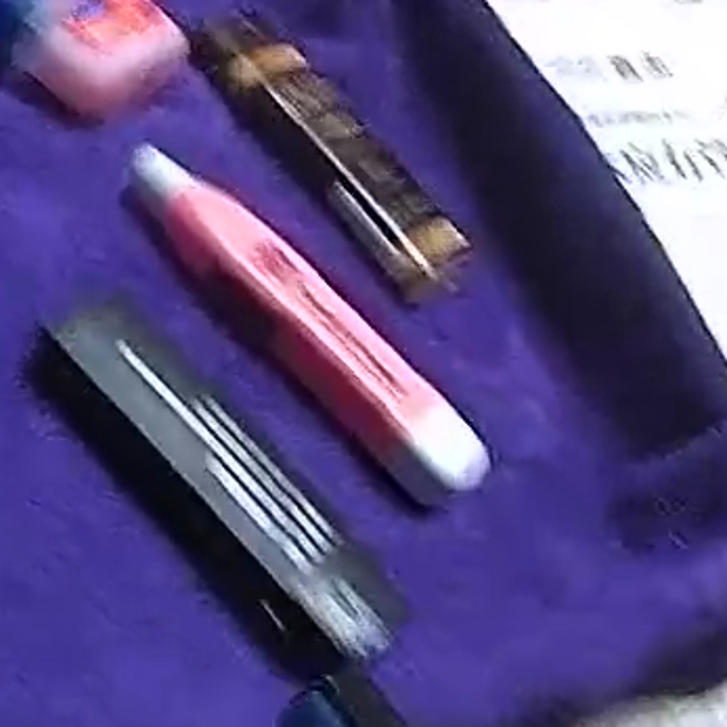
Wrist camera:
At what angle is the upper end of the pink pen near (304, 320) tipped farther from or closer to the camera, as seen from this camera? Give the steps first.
Ends: upper (133, 153); lower (468, 493)
Axis, lower to upper (right, down, forward): x=-0.71, y=-0.70, z=0.08
Result: farther from the camera by 8 degrees
